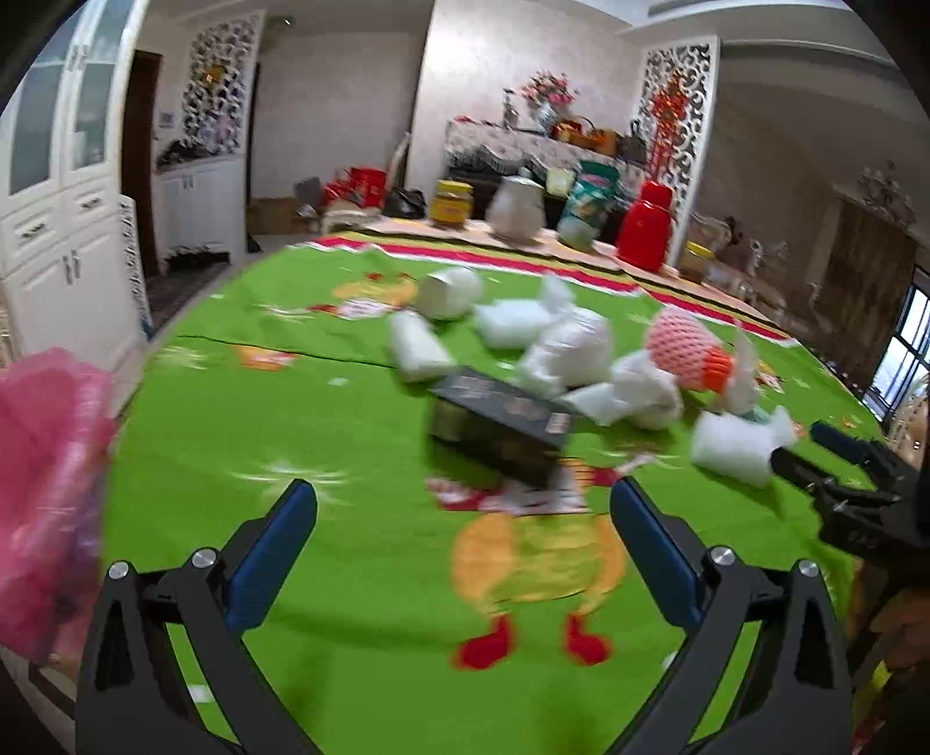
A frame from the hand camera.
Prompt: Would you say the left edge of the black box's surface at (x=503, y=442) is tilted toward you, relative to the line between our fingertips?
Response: Nope

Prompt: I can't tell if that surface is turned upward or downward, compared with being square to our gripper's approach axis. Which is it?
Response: Downward

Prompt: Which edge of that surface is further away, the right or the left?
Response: The left edge

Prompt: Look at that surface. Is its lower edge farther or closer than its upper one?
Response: Farther

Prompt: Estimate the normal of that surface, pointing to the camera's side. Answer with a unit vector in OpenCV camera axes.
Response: x=-0.43, y=0.42, z=-0.80

